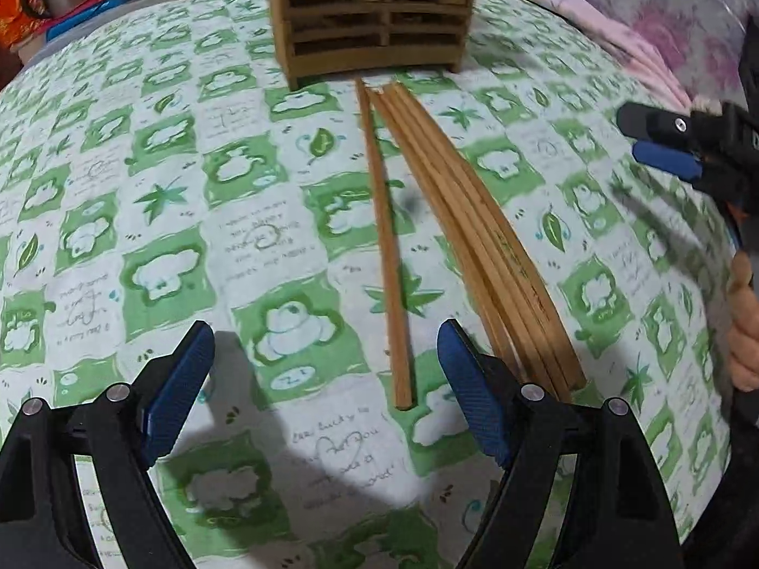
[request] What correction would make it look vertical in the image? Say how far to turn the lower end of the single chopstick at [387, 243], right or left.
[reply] turn it left by 8 deg
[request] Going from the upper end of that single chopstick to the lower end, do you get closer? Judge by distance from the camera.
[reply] yep
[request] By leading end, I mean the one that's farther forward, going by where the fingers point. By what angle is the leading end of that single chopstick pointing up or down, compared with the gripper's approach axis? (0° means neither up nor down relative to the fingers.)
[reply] up by 43 deg
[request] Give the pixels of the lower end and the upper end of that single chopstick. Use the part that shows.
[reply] [404, 410] and [360, 77]
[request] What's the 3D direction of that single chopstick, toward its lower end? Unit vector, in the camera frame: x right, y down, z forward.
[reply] x=0.10, y=0.91, z=-0.40
